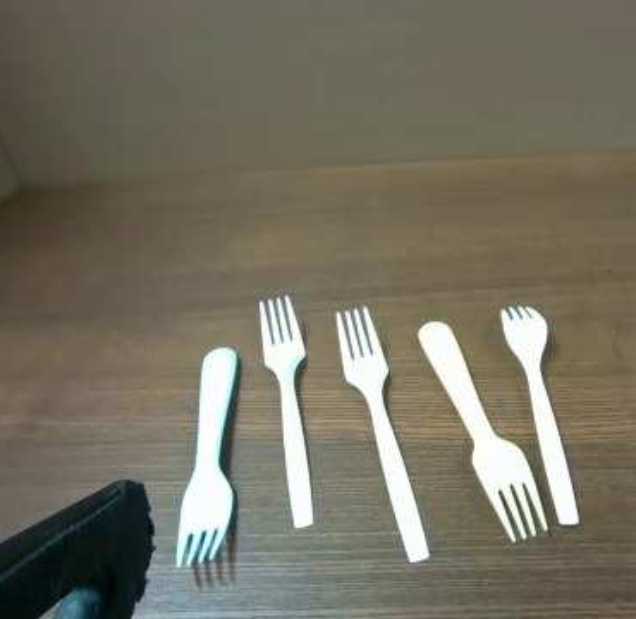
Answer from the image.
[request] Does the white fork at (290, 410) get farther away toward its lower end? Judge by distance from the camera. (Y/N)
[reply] N
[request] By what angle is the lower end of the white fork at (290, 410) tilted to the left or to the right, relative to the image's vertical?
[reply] right by 7°
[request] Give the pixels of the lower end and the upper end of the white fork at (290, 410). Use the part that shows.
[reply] (304, 526) and (276, 299)
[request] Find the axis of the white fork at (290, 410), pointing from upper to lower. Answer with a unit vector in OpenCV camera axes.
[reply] x=0.12, y=0.59, z=-0.80
